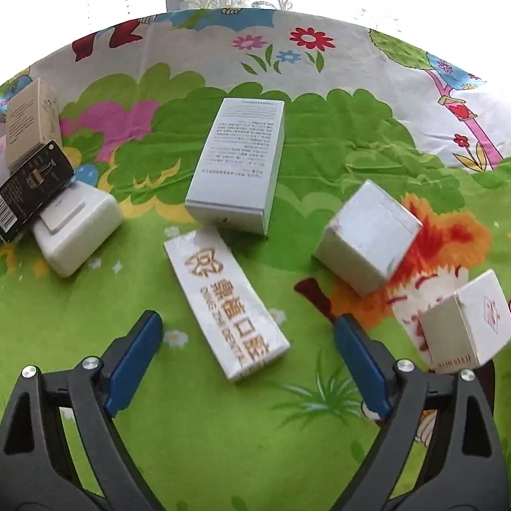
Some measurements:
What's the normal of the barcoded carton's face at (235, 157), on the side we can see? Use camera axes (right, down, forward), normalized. (-0.08, -0.24, -0.97)
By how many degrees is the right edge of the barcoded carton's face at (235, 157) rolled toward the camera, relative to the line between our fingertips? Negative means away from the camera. 6
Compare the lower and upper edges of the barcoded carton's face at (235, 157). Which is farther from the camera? The upper edge
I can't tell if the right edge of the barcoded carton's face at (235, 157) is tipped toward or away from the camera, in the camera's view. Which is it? Toward the camera
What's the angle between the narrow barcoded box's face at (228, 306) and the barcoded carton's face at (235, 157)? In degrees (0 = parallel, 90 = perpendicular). 19°
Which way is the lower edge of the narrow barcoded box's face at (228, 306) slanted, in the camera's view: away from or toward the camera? Toward the camera
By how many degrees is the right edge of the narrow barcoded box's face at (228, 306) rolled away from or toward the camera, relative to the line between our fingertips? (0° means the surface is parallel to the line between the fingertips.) Toward the camera by 1°
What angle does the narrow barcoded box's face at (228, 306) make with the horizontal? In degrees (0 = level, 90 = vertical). 2°
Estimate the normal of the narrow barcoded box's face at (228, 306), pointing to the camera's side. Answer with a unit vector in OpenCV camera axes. (0.01, -0.53, -0.85)
